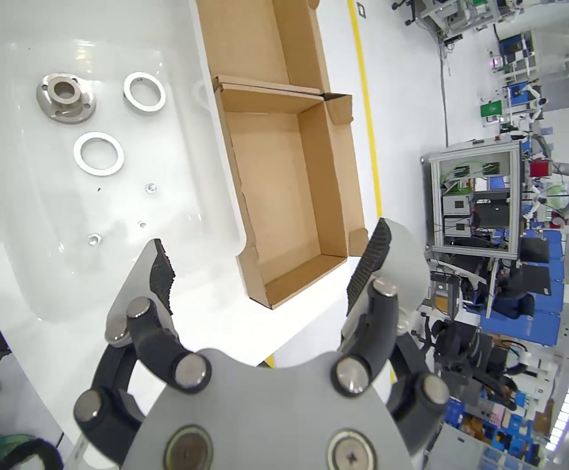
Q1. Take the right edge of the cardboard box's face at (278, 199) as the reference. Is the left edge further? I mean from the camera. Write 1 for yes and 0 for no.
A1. 0

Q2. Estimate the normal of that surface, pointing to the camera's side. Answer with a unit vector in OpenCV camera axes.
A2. (0.63, 0.05, -0.77)

